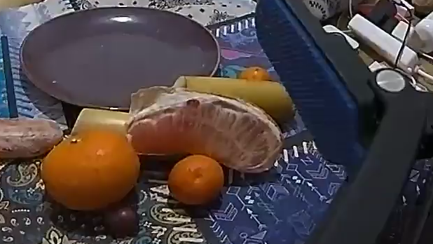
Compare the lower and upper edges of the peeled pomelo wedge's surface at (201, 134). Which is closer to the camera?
upper

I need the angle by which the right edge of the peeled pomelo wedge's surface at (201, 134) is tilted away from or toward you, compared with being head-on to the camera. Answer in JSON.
{"direction": "away", "degrees": 5}

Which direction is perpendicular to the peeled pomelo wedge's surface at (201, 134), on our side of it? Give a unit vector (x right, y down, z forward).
x=0.11, y=0.20, z=-0.97

